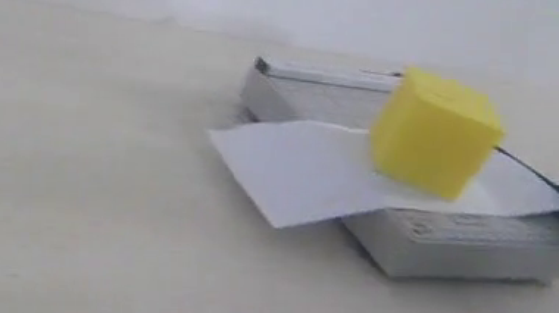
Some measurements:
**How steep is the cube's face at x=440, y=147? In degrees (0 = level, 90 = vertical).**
88 degrees

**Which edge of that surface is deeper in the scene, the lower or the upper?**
lower

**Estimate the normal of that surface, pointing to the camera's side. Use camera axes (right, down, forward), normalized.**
[-0.02, 0.45, -0.90]

